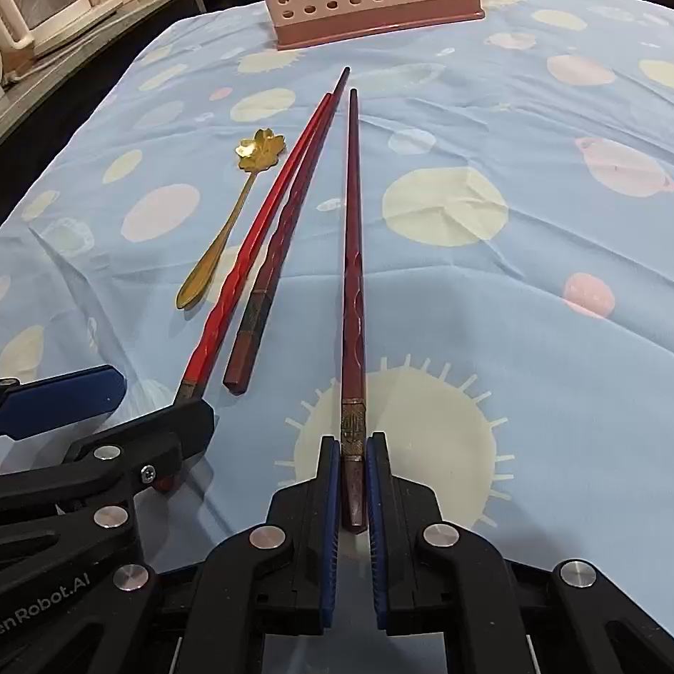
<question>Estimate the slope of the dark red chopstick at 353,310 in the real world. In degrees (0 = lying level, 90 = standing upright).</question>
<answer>1 degree</answer>
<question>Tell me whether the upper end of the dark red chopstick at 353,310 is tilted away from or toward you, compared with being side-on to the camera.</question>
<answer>away from me</answer>
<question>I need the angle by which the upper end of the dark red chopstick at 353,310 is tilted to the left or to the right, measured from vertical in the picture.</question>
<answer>0 degrees</answer>
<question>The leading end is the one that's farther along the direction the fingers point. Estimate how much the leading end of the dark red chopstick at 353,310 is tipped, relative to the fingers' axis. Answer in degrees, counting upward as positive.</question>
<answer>43</answer>
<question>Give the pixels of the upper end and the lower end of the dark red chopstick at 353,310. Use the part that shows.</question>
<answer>353,88 and 353,532</answer>
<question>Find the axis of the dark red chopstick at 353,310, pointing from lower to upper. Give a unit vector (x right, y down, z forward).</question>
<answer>x=0.02, y=-0.84, z=0.54</answer>
